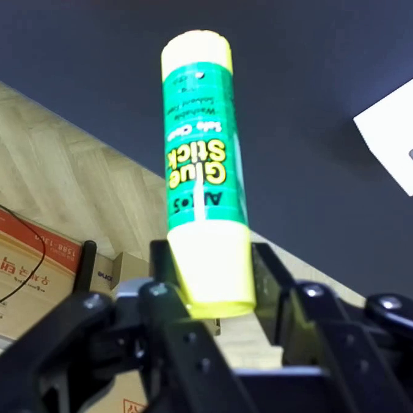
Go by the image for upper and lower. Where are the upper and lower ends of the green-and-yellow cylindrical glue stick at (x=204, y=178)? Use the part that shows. (x=192, y=30) and (x=216, y=317)
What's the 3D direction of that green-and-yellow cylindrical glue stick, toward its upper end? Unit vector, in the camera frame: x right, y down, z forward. (-0.08, -0.93, 0.36)
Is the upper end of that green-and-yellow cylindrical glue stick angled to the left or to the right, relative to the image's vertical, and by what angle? To the left by 5°
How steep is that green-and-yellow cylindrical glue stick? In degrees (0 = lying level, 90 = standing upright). 63°
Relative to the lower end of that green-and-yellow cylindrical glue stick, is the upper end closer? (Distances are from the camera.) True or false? False
